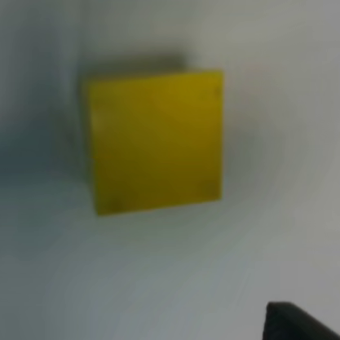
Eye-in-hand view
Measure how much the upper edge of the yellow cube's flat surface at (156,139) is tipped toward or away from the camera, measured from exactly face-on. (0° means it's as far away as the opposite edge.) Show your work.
Normal (right, down, forward): (0.22, 0.22, -0.95)
Result: Toward by 10°
